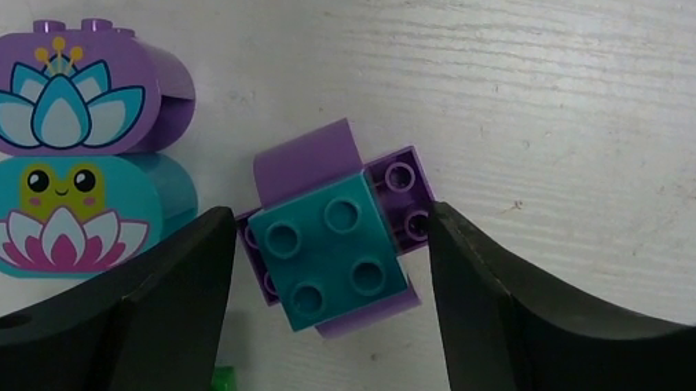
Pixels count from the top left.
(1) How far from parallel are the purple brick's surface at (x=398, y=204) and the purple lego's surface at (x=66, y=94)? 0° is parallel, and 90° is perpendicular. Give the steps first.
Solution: Normal (right, down, forward): [-0.08, 0.09, -0.99]
Other normal: [-0.06, 0.12, -0.99]
Result: 2°.
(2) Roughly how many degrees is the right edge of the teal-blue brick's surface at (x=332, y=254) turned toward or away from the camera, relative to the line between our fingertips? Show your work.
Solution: Normal (right, down, forward): [-0.06, 0.10, -0.99]
Line between the fingertips: [1.00, -0.01, -0.01]
Result: Toward the camera by 3°.
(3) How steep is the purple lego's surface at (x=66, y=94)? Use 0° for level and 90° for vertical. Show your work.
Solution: Normal (right, down, forward): [-0.06, 0.12, -0.99]
Up: [-0.06, 0.12, -0.99]
Result: 0°.
